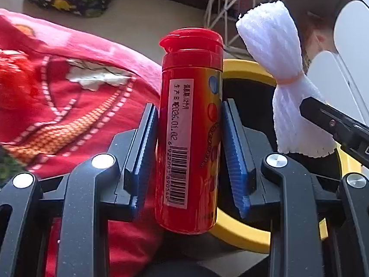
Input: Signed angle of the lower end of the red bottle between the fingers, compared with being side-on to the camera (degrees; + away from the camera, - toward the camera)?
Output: 2
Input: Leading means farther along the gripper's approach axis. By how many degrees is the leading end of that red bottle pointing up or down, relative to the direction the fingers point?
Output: up by 59°
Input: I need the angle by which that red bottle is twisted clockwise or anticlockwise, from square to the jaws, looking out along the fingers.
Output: clockwise by 3°
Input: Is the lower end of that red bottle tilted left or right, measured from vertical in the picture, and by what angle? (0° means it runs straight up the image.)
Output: left by 3°
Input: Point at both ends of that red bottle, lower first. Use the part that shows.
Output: (184, 234) and (194, 27)
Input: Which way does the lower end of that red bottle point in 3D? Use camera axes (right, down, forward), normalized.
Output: (-0.05, 1.00, 0.06)
